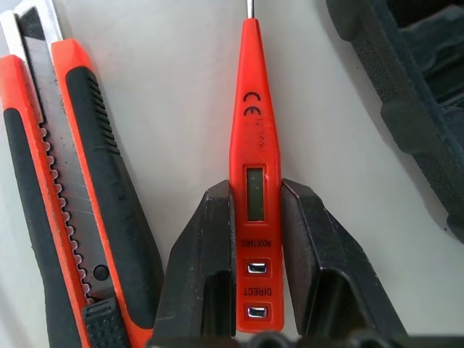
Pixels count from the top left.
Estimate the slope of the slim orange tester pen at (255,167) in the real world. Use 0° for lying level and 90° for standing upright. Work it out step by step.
Ends: upper (248,0); lower (262,331)
Axis, lower to upper (right, down, forward): x=-0.04, y=-1.00, z=0.07
Up: x=0.00, y=-0.03, z=-1.00
Result: 2 deg
